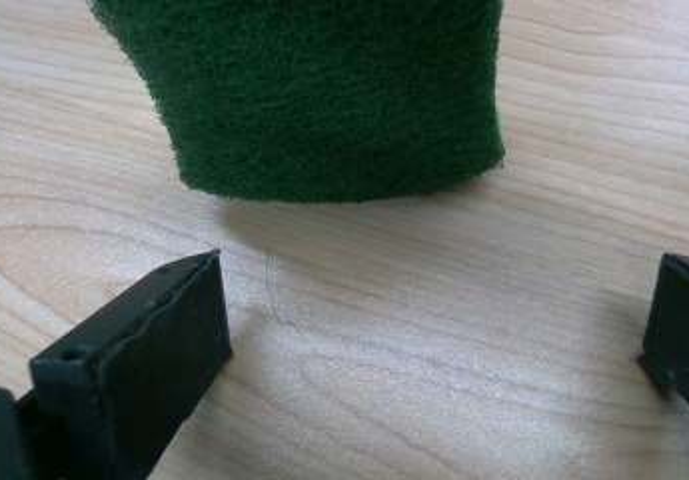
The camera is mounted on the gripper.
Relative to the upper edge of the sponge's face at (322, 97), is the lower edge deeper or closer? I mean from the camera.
Deeper
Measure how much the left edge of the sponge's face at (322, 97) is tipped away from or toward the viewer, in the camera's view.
Away by 3 degrees
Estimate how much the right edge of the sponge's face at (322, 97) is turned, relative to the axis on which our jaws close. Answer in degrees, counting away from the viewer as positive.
3
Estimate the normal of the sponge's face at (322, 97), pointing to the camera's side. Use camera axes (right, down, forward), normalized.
x=0.00, y=0.90, z=-0.43
